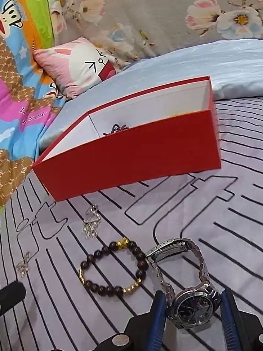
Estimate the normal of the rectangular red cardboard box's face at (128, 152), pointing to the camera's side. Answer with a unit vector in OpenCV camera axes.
x=-0.23, y=0.62, z=-0.75
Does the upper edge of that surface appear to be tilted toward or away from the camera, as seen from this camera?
Toward the camera
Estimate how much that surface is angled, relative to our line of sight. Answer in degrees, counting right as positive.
-17
